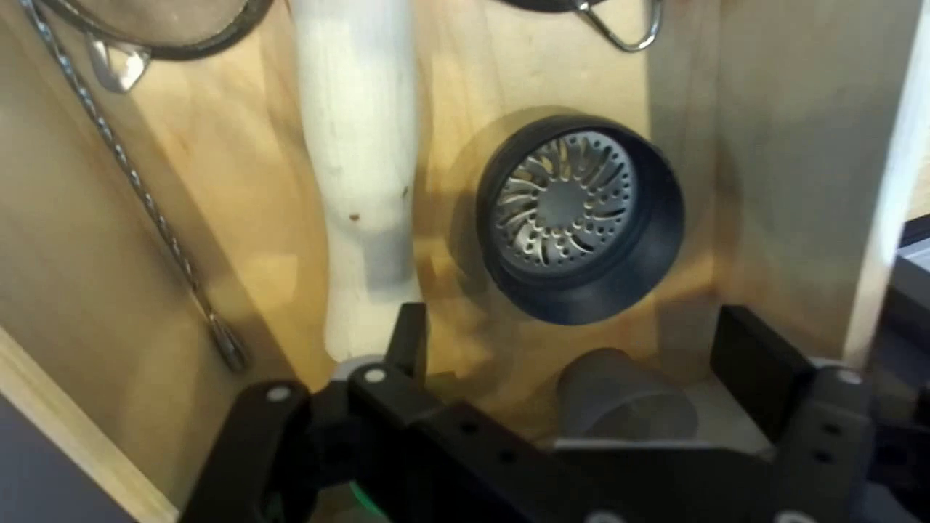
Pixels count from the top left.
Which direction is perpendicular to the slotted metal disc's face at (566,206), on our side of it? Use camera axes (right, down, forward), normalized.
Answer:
(0.13, 0.45, -0.89)
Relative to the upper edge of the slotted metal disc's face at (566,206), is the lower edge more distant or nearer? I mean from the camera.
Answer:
more distant
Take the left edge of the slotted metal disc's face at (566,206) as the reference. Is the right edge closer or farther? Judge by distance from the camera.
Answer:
farther
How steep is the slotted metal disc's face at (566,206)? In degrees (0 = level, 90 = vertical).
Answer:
6 degrees
